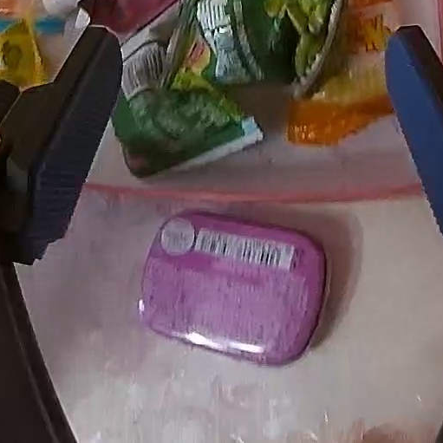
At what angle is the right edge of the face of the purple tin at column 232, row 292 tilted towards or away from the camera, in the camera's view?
21 deg towards the camera
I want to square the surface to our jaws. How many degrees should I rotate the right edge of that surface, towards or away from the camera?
Turn it 19 deg away from the camera
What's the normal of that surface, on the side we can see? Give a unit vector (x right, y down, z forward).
[-0.38, -0.11, -0.92]
